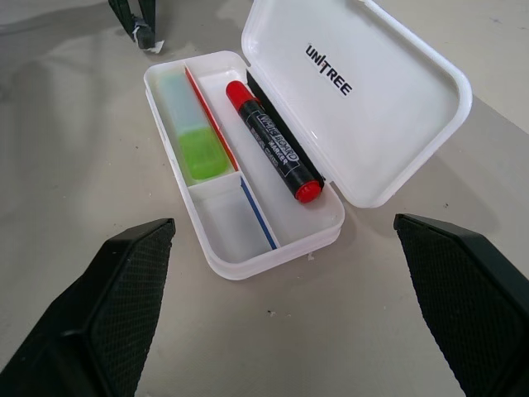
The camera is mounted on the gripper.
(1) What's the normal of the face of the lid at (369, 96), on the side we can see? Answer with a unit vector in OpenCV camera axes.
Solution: x=-0.83, y=-0.01, z=-0.55
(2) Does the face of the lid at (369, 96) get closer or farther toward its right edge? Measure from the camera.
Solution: Closer.
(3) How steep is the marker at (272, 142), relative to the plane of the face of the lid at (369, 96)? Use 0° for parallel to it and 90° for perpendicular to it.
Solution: 5 degrees.
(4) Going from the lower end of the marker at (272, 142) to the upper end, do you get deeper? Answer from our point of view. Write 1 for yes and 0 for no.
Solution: 1
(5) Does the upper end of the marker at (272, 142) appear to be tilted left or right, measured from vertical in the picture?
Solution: Left.
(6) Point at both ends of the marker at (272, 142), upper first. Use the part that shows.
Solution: (230, 82) and (312, 200)
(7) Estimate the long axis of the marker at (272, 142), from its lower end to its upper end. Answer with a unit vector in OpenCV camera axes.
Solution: x=-0.43, y=-0.74, z=0.52
